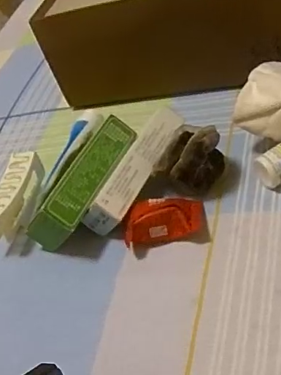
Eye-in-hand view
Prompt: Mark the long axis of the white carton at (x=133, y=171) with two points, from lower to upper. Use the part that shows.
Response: (x=94, y=232) and (x=173, y=110)

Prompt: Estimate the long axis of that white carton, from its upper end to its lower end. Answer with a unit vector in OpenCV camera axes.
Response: [-0.44, 0.72, -0.54]

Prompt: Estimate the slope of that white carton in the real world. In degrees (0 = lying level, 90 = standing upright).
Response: 0 deg

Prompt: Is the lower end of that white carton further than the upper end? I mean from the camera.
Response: No

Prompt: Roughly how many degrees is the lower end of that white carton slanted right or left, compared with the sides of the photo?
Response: 33 deg left

